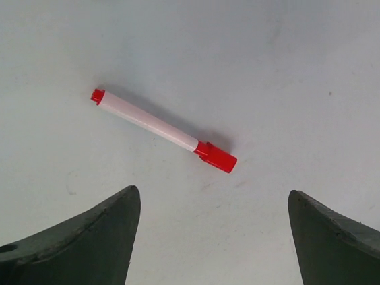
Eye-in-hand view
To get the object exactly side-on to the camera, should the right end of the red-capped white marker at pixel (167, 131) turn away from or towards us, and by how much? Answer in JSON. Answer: {"turn": "towards", "degrees": 19}
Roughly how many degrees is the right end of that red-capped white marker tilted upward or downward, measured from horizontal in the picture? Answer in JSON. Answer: {"direction": "down", "degrees": 27}
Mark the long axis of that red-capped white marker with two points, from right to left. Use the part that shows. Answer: (234, 166) and (92, 93)
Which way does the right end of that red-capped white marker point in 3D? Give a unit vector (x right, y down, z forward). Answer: x=0.82, y=0.42, z=0.39
